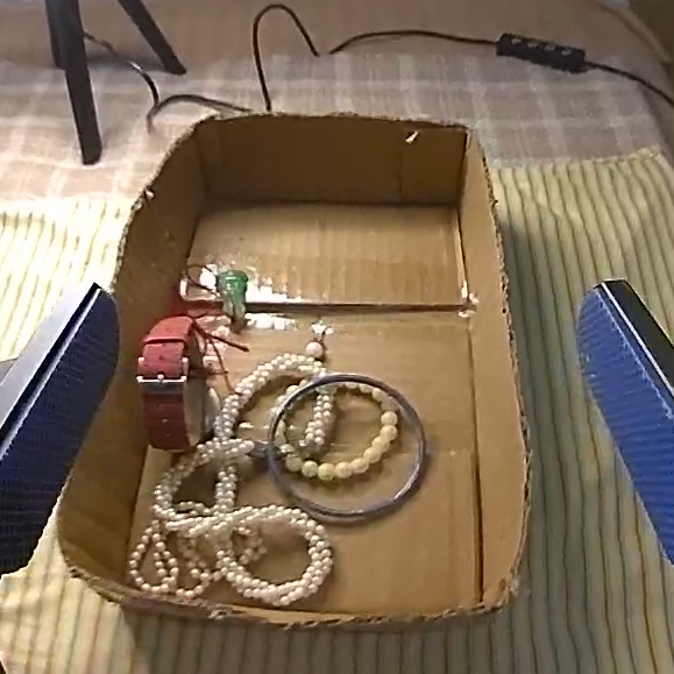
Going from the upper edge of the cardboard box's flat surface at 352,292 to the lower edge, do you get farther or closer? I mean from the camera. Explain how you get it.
Normal (right, down, forward): (-0.03, -0.54, -0.84)
Result: closer
